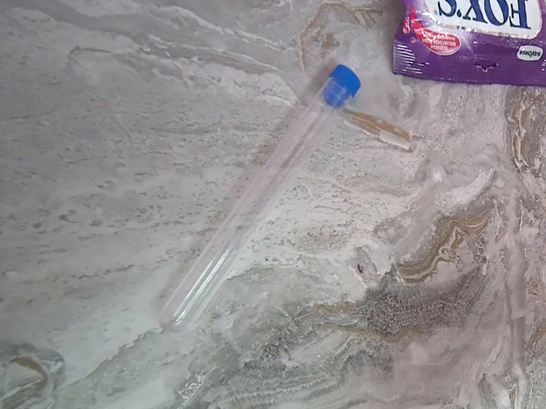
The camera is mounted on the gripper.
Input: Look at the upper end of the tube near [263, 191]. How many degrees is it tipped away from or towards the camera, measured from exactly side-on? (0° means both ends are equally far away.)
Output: away by 11°
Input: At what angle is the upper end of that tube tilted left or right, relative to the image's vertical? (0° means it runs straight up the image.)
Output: right by 35°
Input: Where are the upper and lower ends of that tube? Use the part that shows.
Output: [349, 68] and [167, 329]
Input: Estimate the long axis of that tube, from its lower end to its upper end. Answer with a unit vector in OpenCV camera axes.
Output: x=0.53, y=-0.83, z=0.17
